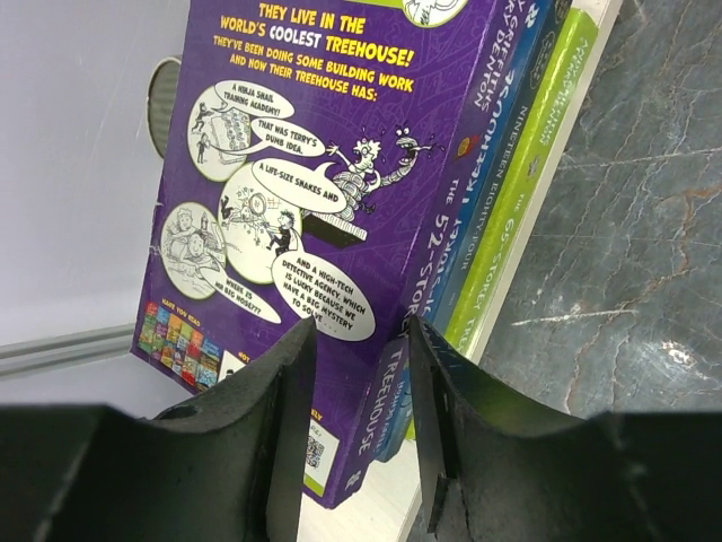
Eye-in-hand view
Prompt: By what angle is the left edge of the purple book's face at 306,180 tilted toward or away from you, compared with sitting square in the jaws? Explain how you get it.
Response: Normal (right, down, forward): [-0.49, 0.11, -0.86]
Line between the fingertips: [1.00, -0.01, -0.02]
Result: away by 29 degrees

